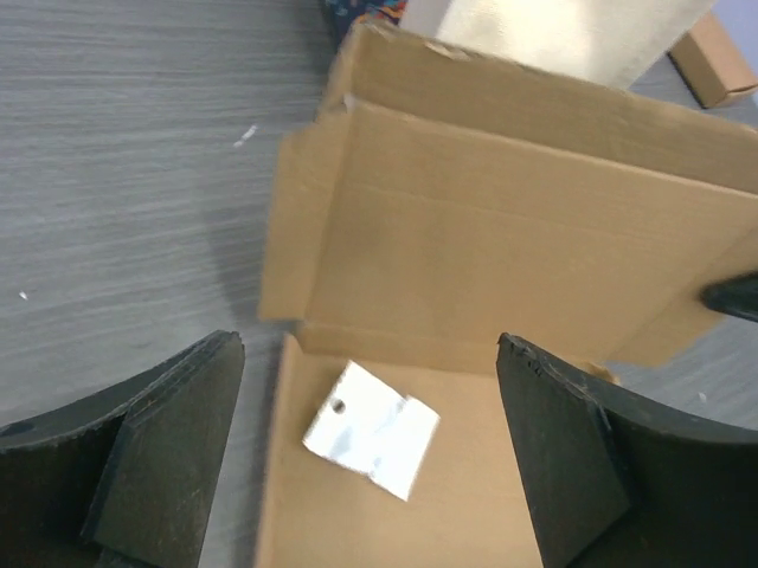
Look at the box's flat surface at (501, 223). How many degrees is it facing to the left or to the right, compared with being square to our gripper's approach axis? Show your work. Normal (right, down, forward): [0.04, 0.78, -0.63]
Fingers: [-0.01, -0.77, 0.64]
Result: 2 degrees right.
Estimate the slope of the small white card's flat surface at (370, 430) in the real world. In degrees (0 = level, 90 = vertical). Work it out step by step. Normal (right, down, forward): [0.31, -0.26, -0.92]
Up: [0.36, -0.32, -0.87]
Result: 5 degrees.
